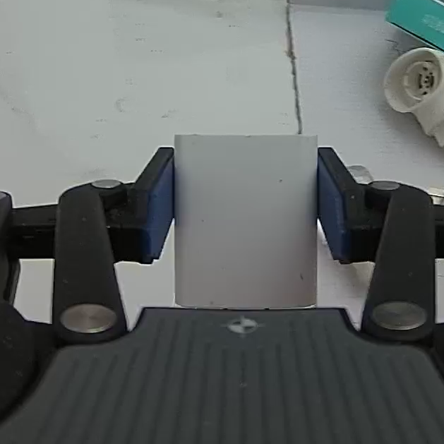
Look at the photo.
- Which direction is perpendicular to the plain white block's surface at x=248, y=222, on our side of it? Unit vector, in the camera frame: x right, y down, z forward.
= (-0.06, 0.21, -0.98)
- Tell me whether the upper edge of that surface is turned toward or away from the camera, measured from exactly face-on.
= Toward the camera
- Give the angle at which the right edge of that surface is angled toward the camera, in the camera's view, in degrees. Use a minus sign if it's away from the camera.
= 0
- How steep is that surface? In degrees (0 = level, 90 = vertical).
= 38°
